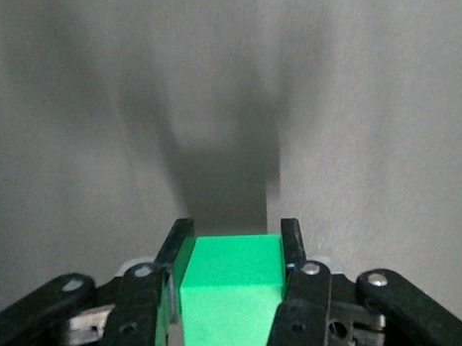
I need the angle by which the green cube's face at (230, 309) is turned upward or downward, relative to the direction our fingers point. down by 6 degrees
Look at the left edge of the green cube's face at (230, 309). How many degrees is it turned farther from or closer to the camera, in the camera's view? farther by 4 degrees
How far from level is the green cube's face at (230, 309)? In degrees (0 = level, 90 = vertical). 4 degrees
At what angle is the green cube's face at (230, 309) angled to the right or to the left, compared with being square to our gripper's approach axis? 0 degrees
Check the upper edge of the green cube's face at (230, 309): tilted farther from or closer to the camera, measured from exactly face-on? closer
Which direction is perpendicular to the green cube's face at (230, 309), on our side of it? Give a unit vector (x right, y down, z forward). (-0.07, 0.34, -0.94)
